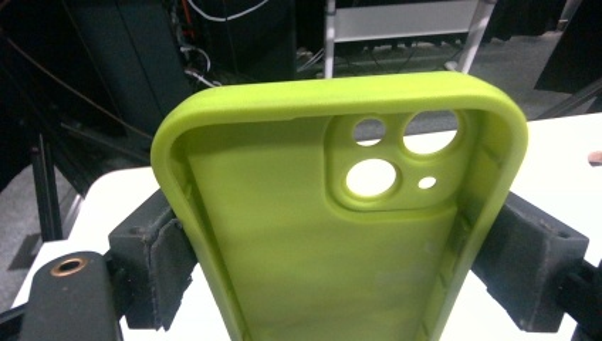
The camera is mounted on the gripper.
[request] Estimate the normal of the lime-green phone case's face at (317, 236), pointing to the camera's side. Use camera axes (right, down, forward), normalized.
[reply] x=0.03, y=0.54, z=-0.84
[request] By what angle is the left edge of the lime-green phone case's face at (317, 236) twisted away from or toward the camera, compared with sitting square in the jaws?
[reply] Toward the camera by 2 degrees
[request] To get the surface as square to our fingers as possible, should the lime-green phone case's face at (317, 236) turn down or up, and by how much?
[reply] Turn it up by 15 degrees
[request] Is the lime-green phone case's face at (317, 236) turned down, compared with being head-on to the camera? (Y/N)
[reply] Y
